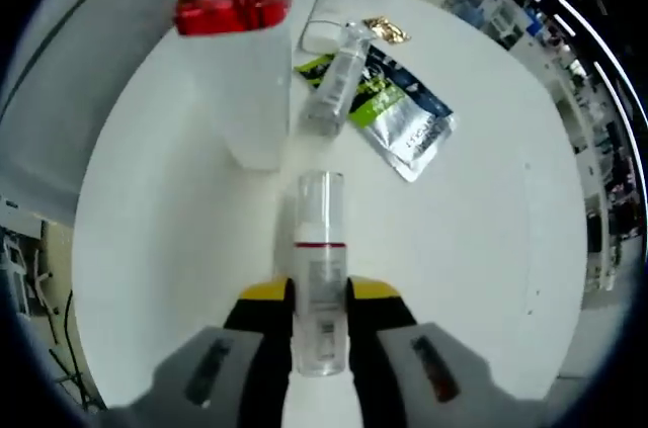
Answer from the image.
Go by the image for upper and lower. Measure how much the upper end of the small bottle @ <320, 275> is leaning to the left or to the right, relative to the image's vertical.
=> To the left by 1°
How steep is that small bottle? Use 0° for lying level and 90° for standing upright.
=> 2°
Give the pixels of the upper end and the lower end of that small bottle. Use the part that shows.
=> <319, 171> and <322, 376>
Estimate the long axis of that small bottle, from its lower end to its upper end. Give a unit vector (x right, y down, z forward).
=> x=-0.02, y=-0.99, z=0.12
